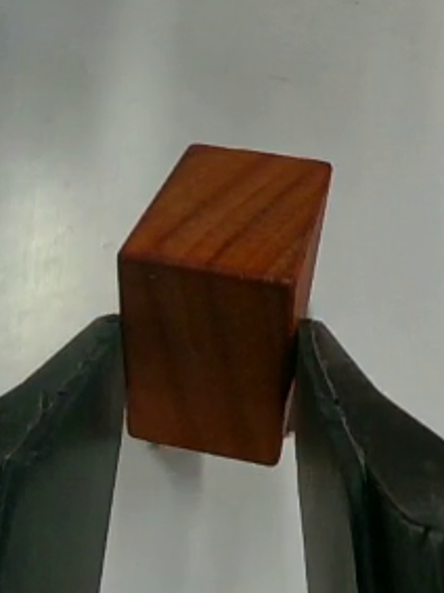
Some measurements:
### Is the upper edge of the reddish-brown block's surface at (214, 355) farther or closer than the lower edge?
closer

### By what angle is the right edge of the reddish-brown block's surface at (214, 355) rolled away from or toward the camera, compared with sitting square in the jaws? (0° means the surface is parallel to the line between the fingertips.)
toward the camera by 10 deg

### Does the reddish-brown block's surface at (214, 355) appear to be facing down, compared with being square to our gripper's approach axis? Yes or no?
no

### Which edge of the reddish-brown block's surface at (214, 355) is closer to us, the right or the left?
the right edge

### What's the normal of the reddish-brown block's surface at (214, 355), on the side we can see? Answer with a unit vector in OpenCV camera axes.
(-0.20, 0.60, -0.78)

